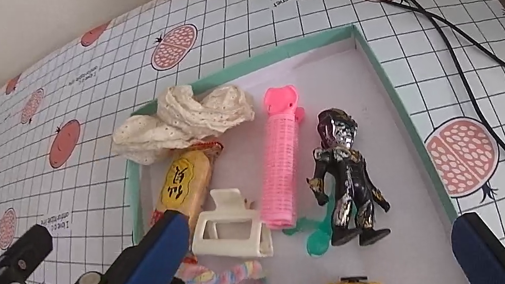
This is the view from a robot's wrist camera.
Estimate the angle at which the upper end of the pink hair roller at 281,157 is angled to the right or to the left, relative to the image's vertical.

right by 1°

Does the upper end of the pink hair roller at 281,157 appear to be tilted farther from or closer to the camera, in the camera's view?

farther

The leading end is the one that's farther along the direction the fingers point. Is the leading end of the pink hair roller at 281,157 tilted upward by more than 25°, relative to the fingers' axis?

yes

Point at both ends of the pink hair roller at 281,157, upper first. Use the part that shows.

283,84 and 279,229

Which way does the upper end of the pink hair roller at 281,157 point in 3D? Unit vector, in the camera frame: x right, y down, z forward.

x=0.08, y=-0.85, z=0.52

